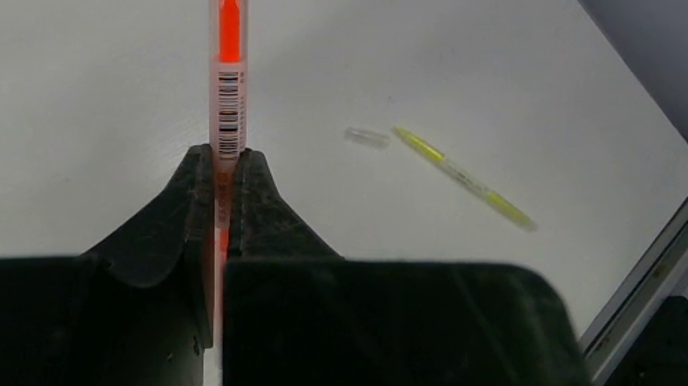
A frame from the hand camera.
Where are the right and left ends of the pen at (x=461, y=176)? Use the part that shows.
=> (x=534, y=229) and (x=394, y=127)
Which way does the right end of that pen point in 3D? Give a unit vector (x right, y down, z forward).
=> (0.77, 0.53, 0.34)
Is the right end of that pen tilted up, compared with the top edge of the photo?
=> Nope.
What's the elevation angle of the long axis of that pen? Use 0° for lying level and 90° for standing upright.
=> 1°.
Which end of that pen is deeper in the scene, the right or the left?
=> Right.
